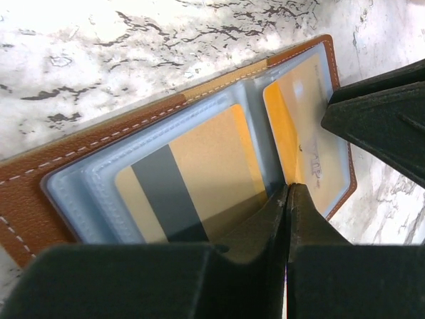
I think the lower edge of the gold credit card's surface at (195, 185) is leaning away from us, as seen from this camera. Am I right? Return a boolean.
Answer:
true
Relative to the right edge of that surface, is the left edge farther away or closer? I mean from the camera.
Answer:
closer
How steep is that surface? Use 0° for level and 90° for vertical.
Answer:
3°
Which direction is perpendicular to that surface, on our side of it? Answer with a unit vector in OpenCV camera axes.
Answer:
(0.63, 0.10, -0.77)
